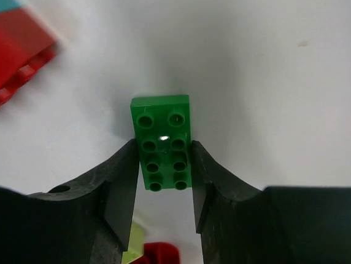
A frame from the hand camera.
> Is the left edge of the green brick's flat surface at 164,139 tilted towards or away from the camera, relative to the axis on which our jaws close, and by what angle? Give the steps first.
Normal (right, down, forward): [0.04, 0.57, -0.82]
Line between the fingertips: [1.00, 0.00, 0.00]
Result: 2 degrees towards.
